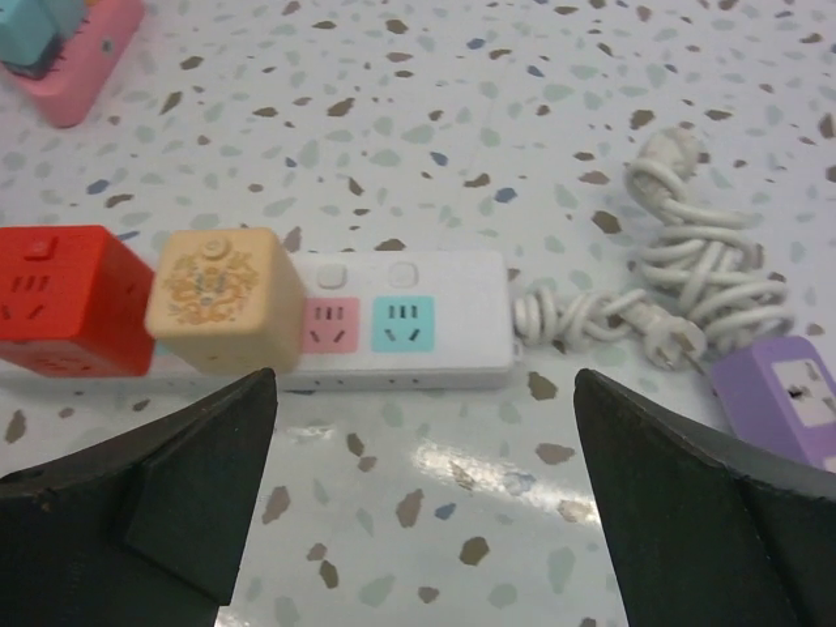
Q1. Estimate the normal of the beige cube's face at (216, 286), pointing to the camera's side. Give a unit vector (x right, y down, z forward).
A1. [-0.03, -0.40, -0.92]

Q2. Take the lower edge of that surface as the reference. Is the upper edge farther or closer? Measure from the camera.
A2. farther

